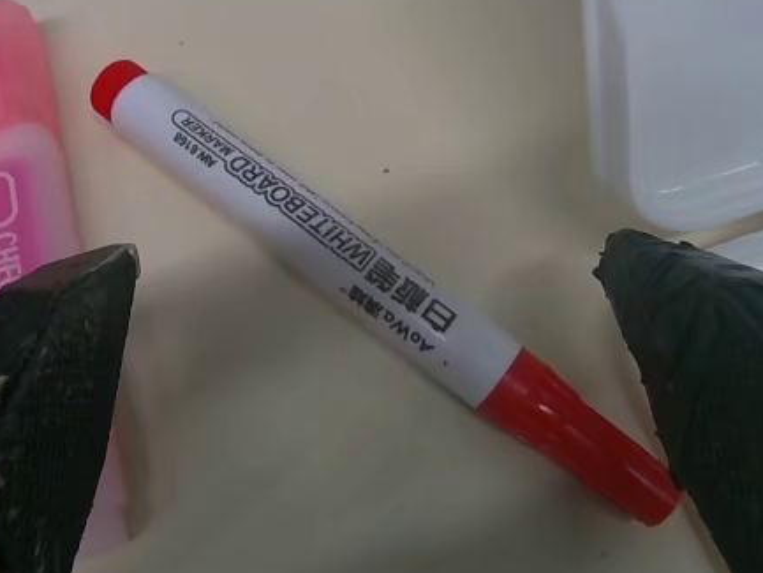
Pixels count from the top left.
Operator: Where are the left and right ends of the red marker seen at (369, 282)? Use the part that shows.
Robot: (99, 73) and (672, 515)
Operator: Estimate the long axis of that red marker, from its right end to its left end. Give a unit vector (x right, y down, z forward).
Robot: x=-0.79, y=-0.60, z=0.13
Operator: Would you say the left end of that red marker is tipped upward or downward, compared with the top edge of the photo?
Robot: Up
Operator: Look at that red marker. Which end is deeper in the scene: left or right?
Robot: Left
